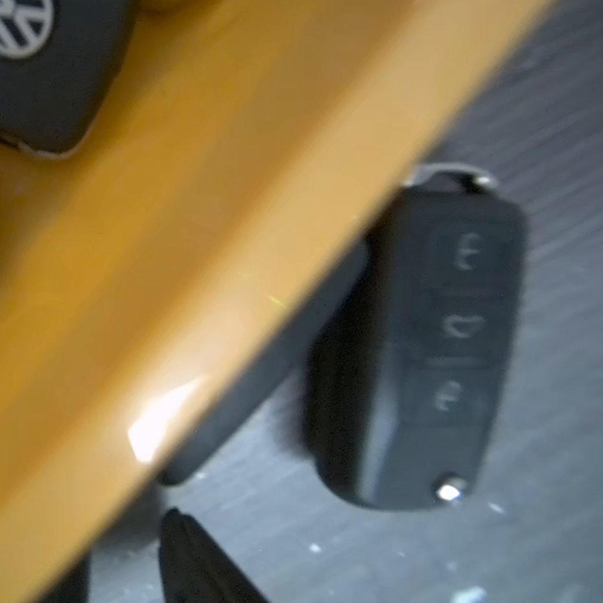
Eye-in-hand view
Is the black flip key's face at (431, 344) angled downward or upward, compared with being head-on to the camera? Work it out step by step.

Normal (right, down, forward): (0.61, 0.14, -0.78)
Result: down

